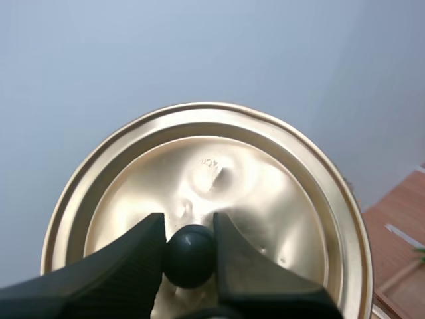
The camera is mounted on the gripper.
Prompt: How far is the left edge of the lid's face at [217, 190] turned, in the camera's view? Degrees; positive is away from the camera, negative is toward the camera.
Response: 7

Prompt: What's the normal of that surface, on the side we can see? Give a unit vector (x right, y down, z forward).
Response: [-0.14, -0.19, -0.97]

